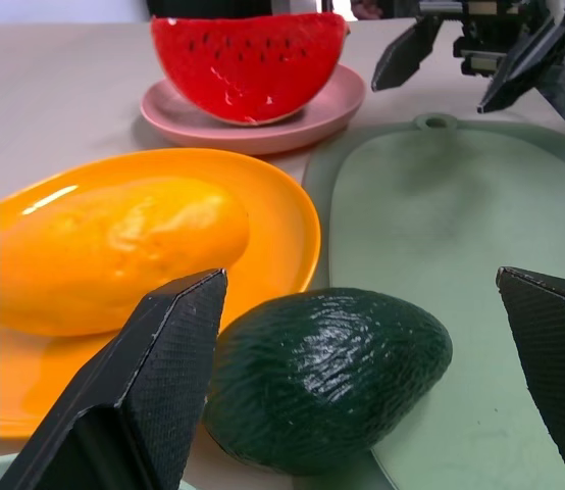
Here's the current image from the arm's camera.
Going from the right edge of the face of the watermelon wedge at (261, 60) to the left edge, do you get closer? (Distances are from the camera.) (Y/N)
N
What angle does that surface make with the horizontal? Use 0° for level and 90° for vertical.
65 degrees
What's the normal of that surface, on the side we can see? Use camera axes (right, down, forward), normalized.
(-0.11, 0.28, -0.95)
